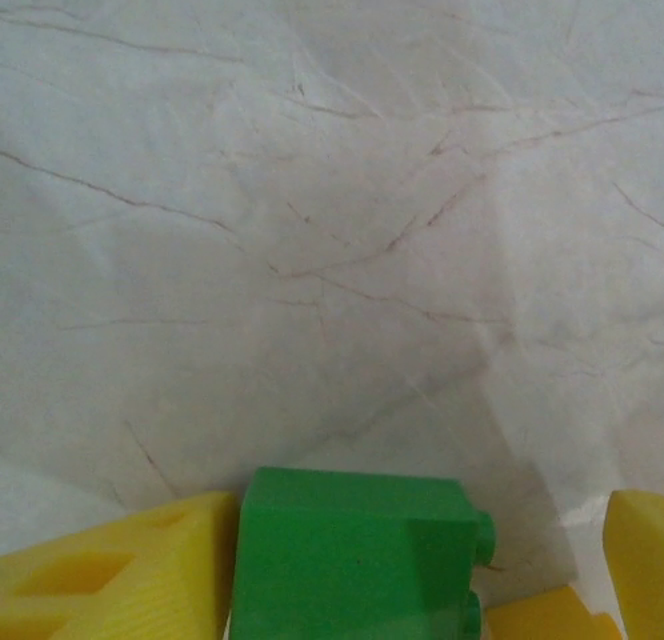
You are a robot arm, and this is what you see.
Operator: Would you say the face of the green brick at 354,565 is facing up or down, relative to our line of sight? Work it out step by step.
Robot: Normal (right, down, forward): x=0.00, y=0.11, z=-0.99
Result: Down
